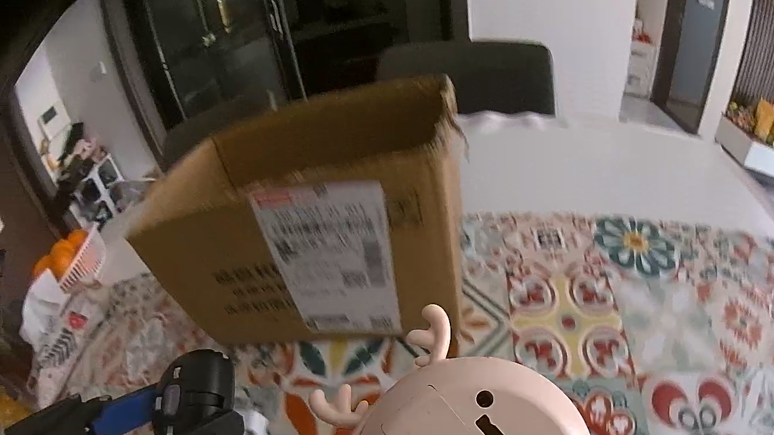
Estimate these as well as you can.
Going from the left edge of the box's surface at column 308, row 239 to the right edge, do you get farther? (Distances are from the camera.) No.
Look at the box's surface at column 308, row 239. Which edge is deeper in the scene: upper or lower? Lower.
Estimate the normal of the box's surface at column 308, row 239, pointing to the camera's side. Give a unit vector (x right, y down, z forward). [-0.14, 0.62, -0.77]
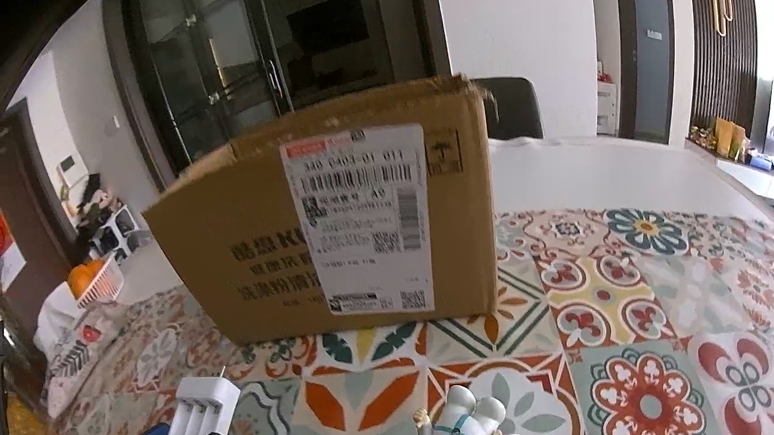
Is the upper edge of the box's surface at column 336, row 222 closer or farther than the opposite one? Closer.
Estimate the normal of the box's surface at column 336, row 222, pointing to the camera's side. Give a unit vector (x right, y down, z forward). [-0.12, 0.49, -0.87]
